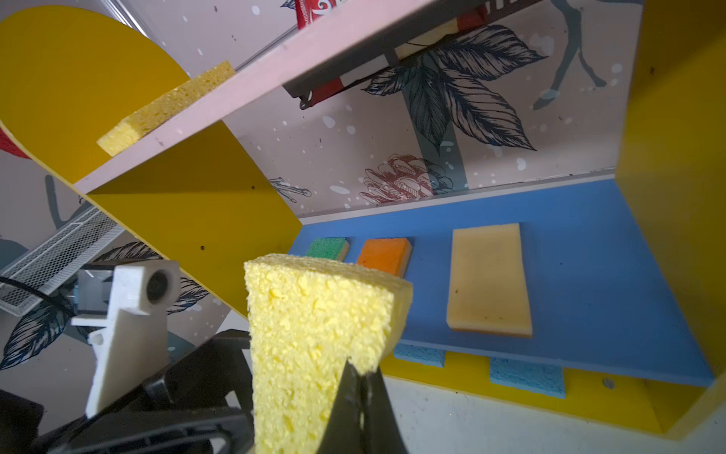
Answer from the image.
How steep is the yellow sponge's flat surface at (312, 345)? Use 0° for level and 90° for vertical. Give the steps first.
Normal (right, down, forward): x=-0.52, y=0.01, z=-0.86
Up: x=-0.44, y=-0.69, z=-0.58
Result: 44 degrees.
